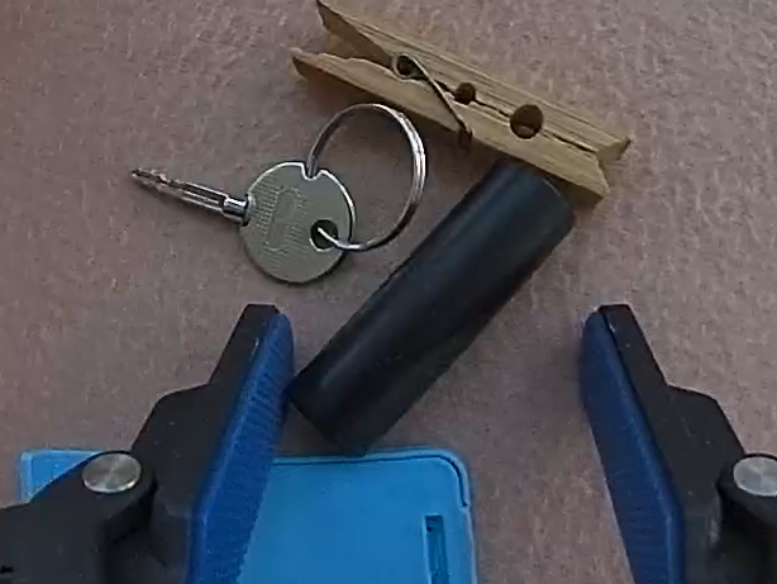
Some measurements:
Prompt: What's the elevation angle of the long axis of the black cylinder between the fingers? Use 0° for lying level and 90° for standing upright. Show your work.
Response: Ends: lower (315, 440); upper (547, 174)
Axis, upper to lower (right, down, forward): x=-0.66, y=0.75, z=0.04
Up: x=-0.10, y=-0.13, z=-0.99
Result: 4°.

